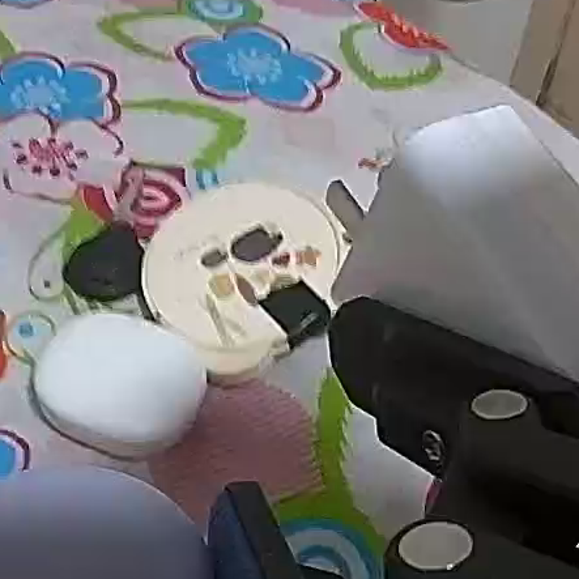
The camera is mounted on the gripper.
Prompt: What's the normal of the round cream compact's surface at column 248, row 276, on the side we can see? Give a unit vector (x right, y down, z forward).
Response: [-0.13, -0.54, -0.83]

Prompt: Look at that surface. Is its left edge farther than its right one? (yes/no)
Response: Yes

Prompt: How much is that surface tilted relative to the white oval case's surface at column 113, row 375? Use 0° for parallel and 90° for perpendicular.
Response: 19 deg

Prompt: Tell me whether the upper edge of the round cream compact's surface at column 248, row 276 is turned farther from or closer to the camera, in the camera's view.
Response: Farther

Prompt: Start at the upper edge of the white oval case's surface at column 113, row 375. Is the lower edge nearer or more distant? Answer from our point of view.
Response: Nearer

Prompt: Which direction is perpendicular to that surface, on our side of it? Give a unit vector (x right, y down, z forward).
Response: [0.19, -0.60, -0.77]

